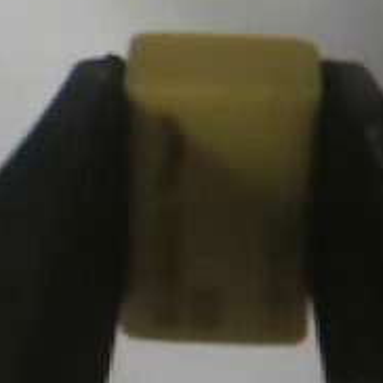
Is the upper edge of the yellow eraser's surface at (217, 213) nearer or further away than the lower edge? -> Nearer.
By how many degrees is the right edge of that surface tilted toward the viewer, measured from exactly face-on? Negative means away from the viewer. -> -3
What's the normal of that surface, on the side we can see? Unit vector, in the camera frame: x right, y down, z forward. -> (0.02, 0.60, -0.80)
